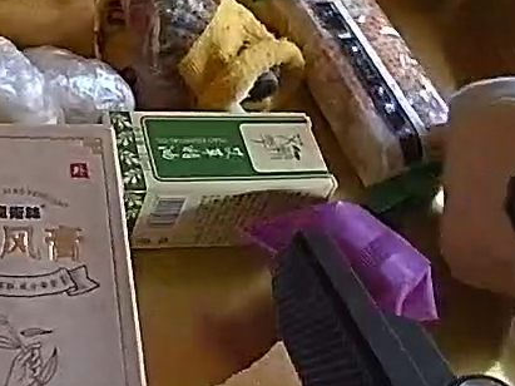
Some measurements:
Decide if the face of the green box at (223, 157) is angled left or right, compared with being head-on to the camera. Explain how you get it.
Normal (right, down, forward): x=0.32, y=-0.58, z=-0.75
Result: right
